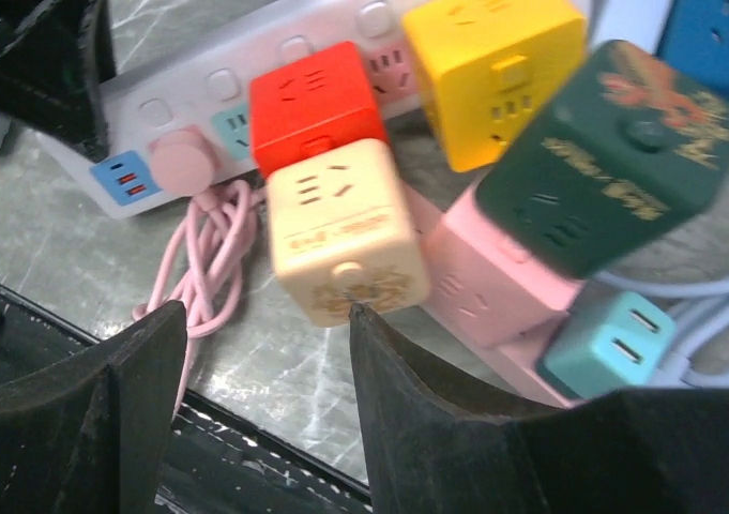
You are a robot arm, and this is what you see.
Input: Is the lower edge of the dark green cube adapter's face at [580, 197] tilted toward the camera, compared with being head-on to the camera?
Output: no
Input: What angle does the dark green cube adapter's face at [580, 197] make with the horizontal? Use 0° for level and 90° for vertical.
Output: 61°
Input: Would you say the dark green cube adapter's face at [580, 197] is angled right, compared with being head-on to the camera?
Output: no
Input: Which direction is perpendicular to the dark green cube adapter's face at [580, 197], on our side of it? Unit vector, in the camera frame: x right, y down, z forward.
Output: [-0.57, 0.63, -0.52]
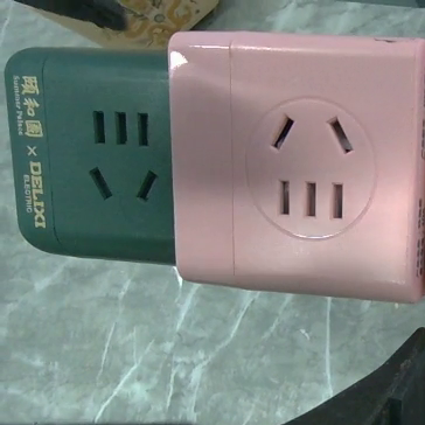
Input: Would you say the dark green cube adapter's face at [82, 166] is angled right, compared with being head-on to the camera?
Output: no
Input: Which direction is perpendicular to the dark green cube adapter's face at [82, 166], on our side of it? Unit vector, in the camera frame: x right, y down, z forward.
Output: [-0.59, 0.01, -0.81]
